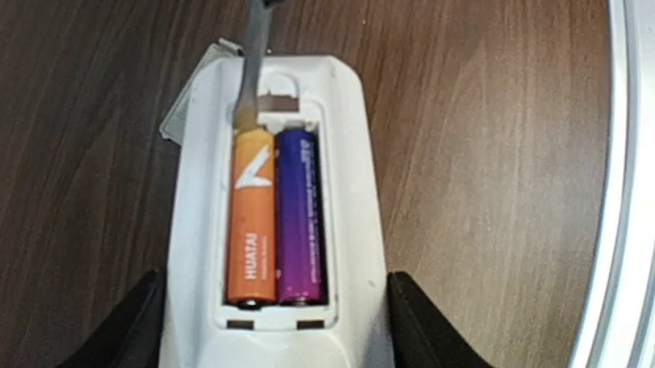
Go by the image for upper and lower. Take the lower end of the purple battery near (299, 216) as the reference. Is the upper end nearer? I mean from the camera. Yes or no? No
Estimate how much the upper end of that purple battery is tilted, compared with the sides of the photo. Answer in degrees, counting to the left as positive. 1
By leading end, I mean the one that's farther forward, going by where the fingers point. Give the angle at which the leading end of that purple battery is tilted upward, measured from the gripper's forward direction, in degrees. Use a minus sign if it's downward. 26
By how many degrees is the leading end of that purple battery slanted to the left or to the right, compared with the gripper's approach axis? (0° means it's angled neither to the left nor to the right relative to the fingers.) 0°
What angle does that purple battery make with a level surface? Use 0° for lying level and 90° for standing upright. 21°
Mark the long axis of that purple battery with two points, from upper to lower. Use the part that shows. (296, 129) and (300, 304)
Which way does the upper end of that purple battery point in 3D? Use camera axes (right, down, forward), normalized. [-0.06, -0.91, 0.41]
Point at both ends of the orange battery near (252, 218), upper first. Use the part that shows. (252, 129) and (252, 308)
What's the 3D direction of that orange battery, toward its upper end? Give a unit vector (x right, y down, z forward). [-0.08, -0.91, 0.41]
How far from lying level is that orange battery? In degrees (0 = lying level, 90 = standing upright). 20°
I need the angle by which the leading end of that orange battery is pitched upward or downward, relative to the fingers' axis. 26° up
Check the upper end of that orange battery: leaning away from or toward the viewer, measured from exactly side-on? Away
